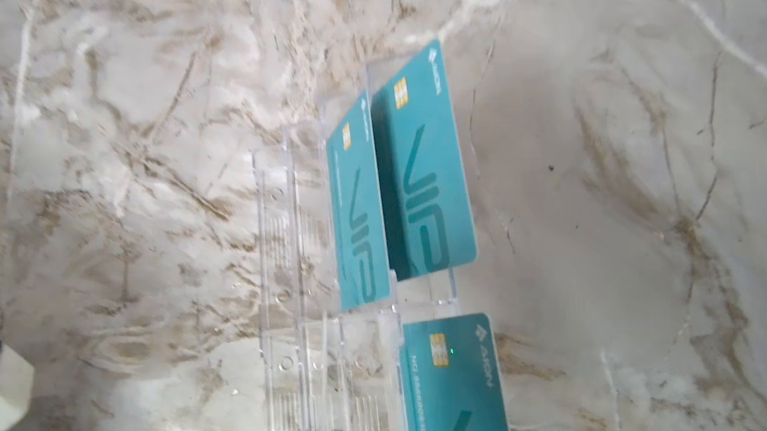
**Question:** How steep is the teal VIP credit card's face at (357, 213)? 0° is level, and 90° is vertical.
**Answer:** 61°

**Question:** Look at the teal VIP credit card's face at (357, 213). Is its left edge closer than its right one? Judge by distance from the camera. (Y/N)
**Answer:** N

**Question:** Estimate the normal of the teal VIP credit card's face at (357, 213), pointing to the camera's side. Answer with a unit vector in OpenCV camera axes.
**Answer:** [-0.89, -0.01, -0.46]

